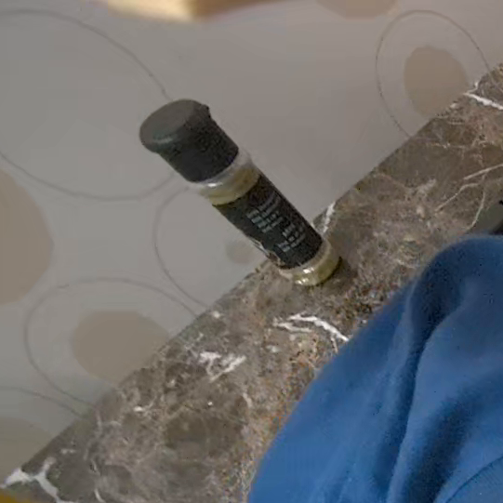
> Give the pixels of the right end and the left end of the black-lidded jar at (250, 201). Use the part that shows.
(328, 278) and (157, 108)
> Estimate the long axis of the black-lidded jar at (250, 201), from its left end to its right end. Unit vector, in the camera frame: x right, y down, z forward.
x=0.63, y=0.66, z=0.41
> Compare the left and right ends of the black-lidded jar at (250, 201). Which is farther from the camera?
the right end
